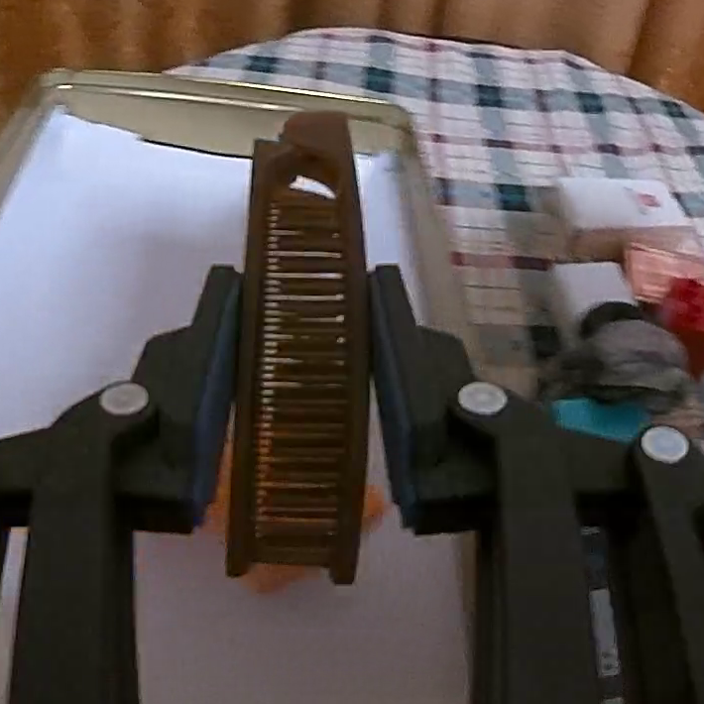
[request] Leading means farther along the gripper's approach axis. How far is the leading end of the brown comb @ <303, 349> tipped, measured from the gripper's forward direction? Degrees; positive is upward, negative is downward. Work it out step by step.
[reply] Ends: upper <308, 112>; lower <296, 583>
Axis, lower to upper (right, down, forward): [-0.01, -0.95, 0.31]
Fingers: [-0.08, -0.59, 0.80]
Result: 36
